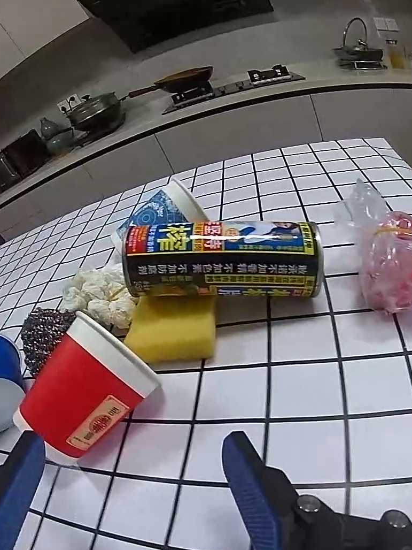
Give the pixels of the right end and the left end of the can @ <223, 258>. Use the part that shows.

<323, 263> and <122, 260>

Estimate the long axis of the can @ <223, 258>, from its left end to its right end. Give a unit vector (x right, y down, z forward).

[1.00, 0.00, -0.09]

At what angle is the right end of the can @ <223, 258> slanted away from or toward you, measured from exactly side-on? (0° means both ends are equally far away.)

2 degrees toward

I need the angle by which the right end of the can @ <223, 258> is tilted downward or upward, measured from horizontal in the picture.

1 degree down

